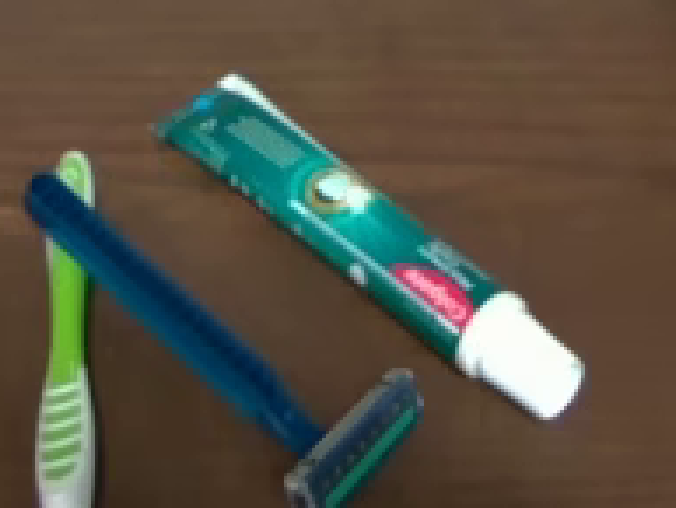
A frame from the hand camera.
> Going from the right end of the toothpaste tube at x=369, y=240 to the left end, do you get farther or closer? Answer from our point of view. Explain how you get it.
Ends: left x=184, y=95; right x=571, y=400
Axis, right to left (right, down, forward): x=-0.68, y=-0.54, z=0.50
Result: Farther
